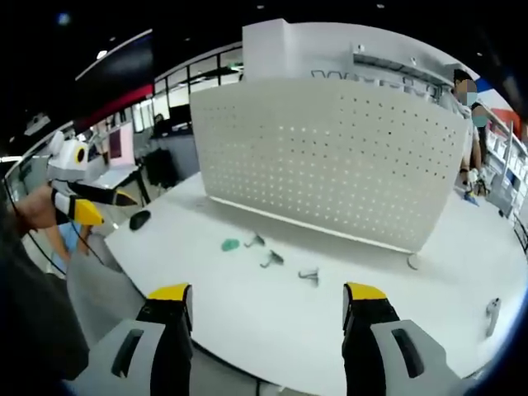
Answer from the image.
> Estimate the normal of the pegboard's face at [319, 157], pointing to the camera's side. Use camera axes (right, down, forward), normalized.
x=-0.47, y=0.49, z=-0.74
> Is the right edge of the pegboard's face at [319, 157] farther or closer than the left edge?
closer
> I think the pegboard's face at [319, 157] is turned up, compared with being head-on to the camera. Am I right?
no
